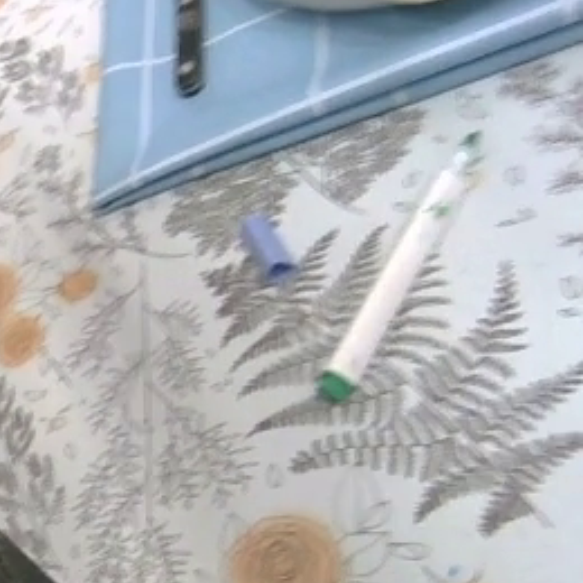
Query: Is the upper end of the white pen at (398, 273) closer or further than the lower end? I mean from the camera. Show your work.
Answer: Ends: upper (479, 133); lower (327, 399)
Axis, lower to upper (right, down, forward): [0.41, -0.80, 0.44]
Result: further
